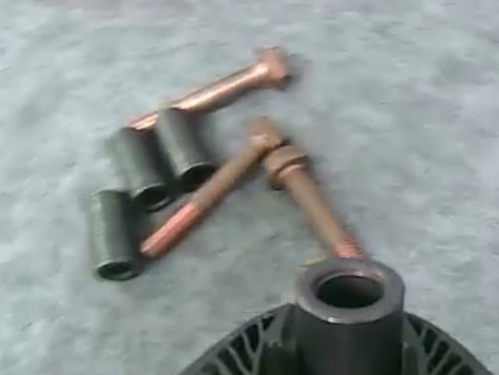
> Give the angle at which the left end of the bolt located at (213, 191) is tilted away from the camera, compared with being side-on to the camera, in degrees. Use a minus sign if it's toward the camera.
3
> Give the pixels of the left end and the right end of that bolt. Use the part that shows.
(145, 256) and (278, 128)
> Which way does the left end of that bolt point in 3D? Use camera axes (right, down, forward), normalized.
x=-0.71, y=0.70, z=0.01
